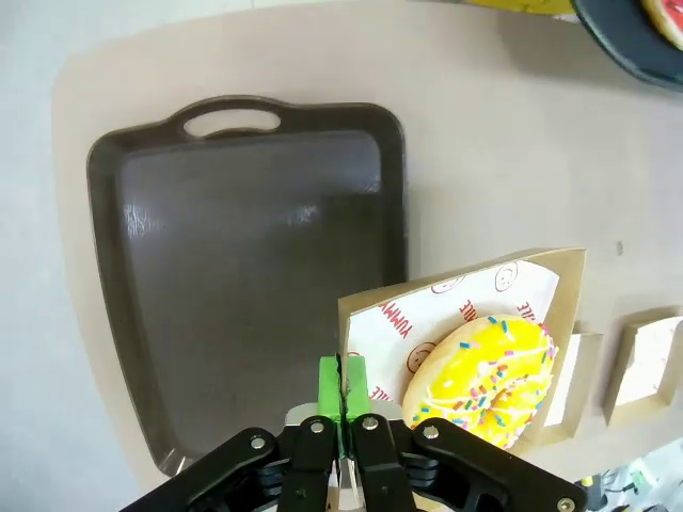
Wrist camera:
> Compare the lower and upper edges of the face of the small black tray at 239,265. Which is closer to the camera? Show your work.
Normal (right, down, forward): [0.00, 0.22, -0.98]
Result: The upper edge.
